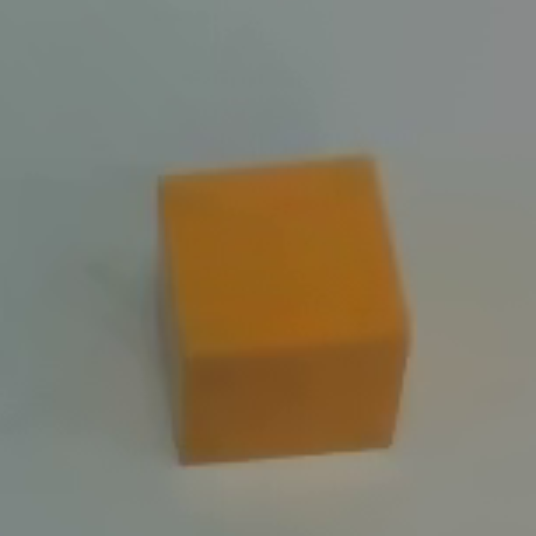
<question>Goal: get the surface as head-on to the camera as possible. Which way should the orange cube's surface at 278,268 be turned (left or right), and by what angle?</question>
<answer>turn it 3 degrees left</answer>
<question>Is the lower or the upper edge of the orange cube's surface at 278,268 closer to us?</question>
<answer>lower</answer>
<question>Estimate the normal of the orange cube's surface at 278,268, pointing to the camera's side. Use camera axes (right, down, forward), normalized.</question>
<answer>x=0.04, y=-0.57, z=-0.82</answer>
